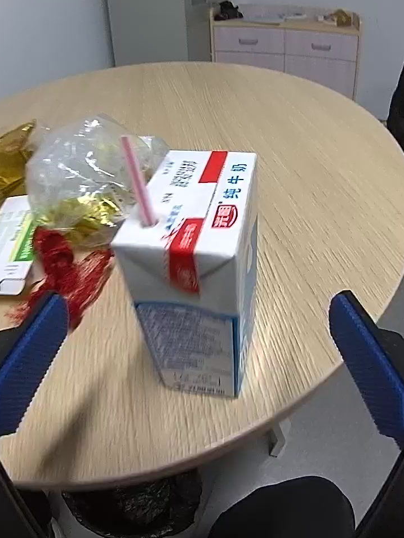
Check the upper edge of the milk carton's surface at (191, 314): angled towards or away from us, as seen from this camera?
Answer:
Towards
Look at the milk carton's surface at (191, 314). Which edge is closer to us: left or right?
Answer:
Right
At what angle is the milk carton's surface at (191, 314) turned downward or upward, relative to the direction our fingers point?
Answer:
Down by 21°
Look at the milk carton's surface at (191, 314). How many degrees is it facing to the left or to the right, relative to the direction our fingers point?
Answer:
Left by 12°
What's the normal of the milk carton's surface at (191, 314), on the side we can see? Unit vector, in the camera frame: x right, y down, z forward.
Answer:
(-0.20, 0.71, -0.67)
